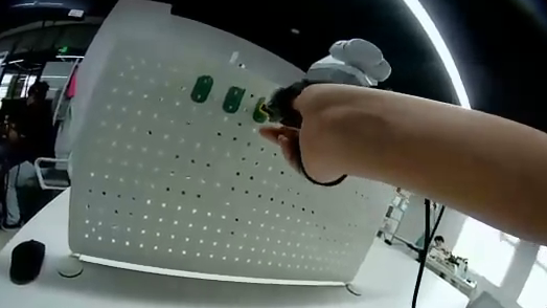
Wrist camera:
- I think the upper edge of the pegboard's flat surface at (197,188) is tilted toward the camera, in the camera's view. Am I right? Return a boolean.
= true
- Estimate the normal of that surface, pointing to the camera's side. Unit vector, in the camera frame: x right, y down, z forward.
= [0.43, 0.12, -0.89]
